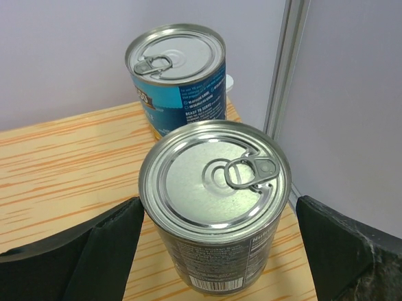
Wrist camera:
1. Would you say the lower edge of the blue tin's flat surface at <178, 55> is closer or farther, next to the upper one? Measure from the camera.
closer
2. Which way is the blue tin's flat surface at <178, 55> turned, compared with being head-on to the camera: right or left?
left
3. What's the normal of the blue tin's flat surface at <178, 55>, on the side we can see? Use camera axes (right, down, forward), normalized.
[-0.10, -0.52, -0.85]
